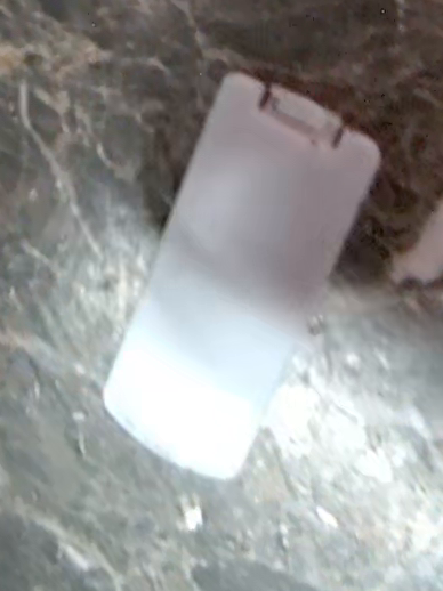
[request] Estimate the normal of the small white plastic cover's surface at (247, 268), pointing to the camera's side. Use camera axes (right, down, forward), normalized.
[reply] [-0.28, 0.52, -0.81]
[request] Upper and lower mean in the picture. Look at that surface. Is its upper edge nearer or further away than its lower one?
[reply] Nearer
